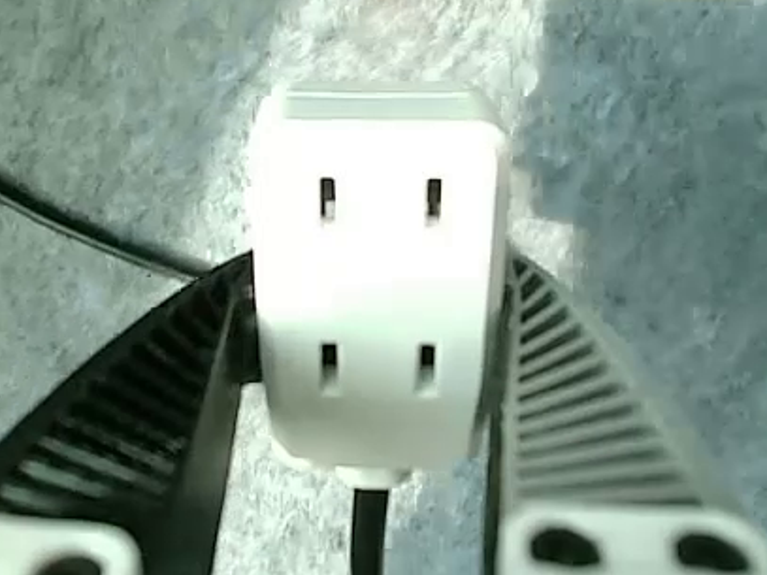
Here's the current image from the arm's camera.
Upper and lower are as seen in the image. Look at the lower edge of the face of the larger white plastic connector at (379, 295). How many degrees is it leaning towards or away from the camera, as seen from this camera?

29 degrees away from the camera

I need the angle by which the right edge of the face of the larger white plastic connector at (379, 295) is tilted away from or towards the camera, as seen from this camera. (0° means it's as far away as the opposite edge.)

1 degree towards the camera

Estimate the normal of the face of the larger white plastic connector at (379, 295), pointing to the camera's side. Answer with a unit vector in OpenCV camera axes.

x=-0.02, y=0.48, z=-0.88

